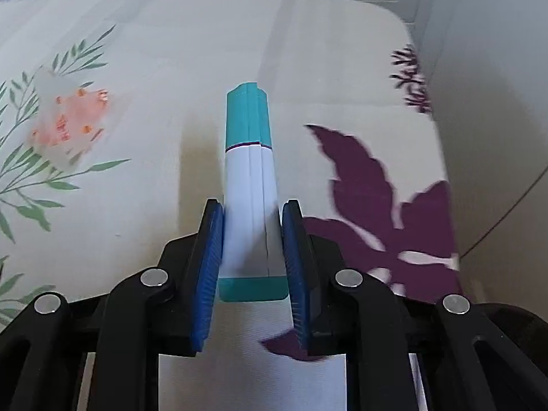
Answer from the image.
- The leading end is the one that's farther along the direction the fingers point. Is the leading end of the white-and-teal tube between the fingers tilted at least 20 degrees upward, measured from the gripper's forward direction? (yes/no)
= yes
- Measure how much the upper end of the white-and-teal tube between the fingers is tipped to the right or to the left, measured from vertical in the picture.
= left by 1 degree
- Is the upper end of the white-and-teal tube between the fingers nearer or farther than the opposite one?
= farther
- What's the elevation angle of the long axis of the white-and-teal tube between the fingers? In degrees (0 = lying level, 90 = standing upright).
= 9 degrees
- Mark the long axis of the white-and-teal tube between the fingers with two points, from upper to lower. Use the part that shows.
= (249, 83) and (252, 301)
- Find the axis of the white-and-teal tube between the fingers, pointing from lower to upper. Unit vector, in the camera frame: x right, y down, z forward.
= x=-0.04, y=-0.93, z=0.36
